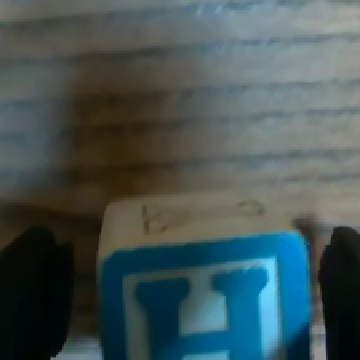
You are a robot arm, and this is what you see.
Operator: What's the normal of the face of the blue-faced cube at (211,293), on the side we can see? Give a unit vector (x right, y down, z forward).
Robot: x=0.00, y=0.20, z=-0.98
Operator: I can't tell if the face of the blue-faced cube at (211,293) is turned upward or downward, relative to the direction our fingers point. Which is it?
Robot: Upward
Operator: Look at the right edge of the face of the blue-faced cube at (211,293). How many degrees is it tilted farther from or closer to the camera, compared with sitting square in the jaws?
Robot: 0°
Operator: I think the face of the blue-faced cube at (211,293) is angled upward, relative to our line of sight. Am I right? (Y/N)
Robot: N
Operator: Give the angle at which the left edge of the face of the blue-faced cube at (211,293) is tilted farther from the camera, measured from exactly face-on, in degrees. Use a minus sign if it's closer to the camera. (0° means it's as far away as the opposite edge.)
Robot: -4
